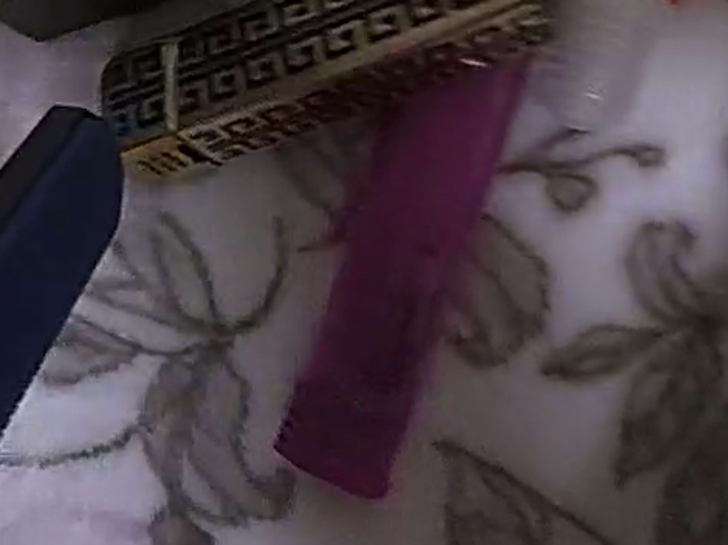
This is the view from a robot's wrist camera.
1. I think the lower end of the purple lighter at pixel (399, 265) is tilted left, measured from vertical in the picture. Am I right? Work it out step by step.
Ends: lower (325, 485); upper (473, 42)
Result: yes
